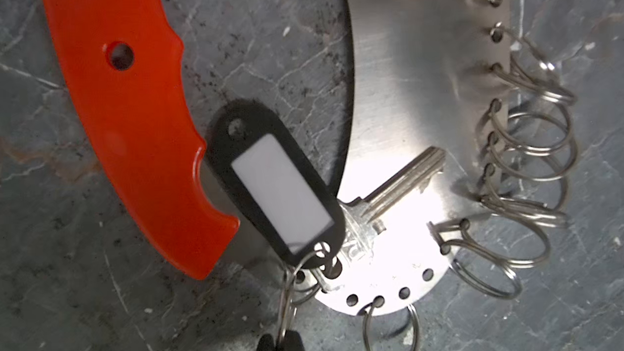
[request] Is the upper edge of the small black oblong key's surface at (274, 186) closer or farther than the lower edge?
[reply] Closer
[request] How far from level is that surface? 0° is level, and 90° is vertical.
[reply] 2 deg
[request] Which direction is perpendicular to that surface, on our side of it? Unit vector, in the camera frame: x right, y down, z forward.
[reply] [0.23, 0.17, -0.96]
